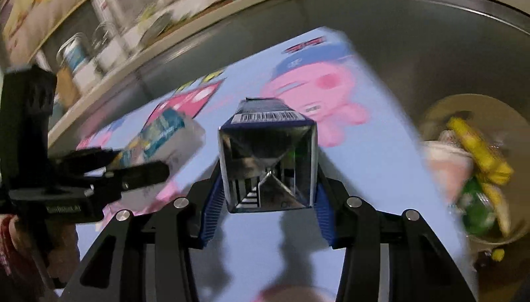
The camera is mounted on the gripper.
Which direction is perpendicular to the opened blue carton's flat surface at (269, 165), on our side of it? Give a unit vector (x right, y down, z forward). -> (0.02, 0.25, -0.97)
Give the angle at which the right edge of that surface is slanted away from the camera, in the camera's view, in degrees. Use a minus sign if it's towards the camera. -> 2
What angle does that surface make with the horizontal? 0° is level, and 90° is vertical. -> 58 deg.
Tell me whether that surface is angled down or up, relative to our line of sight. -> Down.
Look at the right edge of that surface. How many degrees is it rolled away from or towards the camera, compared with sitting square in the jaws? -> 1 deg away from the camera.
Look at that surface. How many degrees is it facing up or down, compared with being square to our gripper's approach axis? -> 10 deg up.
